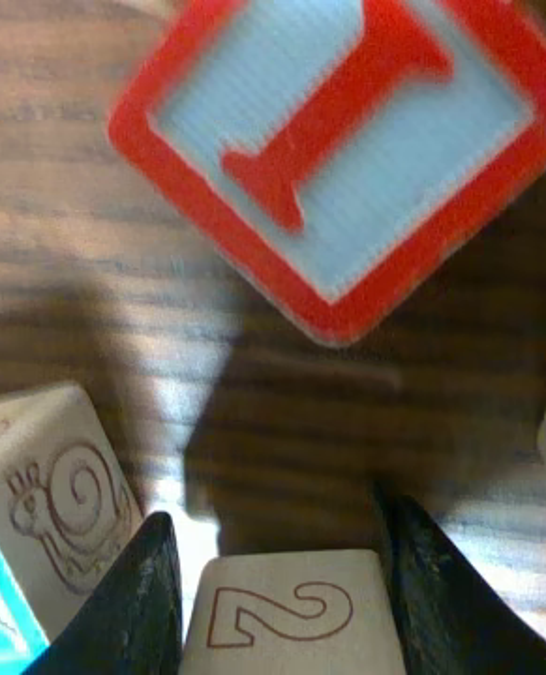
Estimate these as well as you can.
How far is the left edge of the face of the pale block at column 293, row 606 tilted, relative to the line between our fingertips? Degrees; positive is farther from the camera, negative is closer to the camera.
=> 4
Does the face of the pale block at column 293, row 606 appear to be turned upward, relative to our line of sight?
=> Yep.
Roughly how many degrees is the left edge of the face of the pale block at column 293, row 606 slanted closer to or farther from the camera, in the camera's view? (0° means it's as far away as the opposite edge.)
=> Farther from the camera by 4 deg.
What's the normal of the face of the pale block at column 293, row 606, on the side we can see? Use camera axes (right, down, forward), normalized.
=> [-0.06, -0.95, -0.31]
